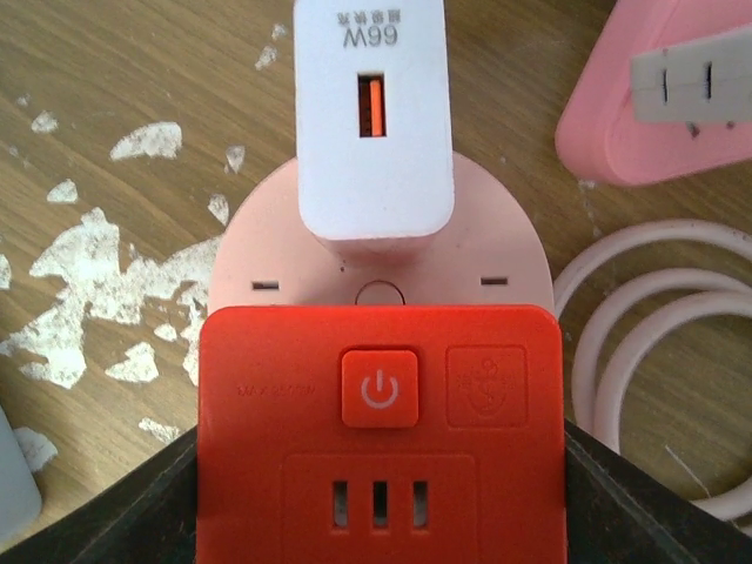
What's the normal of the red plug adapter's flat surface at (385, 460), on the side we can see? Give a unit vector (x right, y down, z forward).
x=-0.02, y=-0.12, z=-0.99
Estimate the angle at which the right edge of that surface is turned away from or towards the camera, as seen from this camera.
0 degrees
